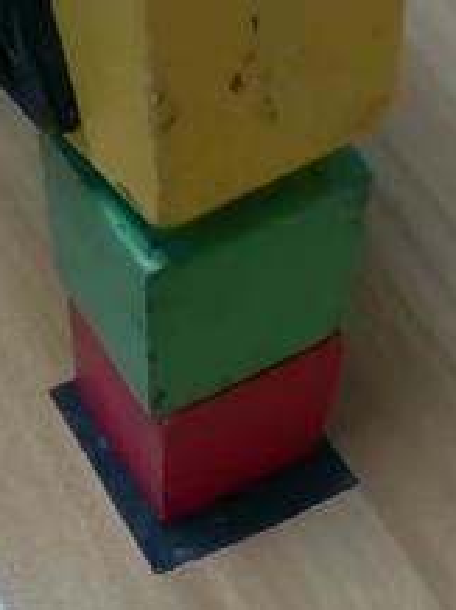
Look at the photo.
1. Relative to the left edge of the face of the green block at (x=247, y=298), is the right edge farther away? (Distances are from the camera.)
Yes
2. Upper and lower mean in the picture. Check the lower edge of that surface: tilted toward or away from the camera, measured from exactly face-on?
Away
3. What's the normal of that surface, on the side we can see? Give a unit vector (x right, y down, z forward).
x=0.50, y=0.65, z=-0.58
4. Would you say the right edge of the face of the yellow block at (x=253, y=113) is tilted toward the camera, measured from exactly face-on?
No
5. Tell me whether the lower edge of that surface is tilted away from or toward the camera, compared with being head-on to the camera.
Away
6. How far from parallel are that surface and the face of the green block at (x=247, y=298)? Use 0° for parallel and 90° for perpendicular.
11 deg
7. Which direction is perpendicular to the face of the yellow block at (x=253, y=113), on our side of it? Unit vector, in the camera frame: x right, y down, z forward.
x=0.57, y=0.49, z=-0.66
